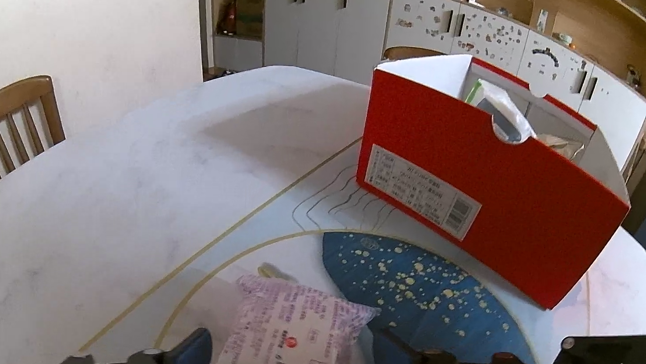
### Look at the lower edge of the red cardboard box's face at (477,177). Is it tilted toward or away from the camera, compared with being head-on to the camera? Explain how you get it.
Normal (right, down, forward): x=-0.63, y=0.38, z=-0.68
Result: away

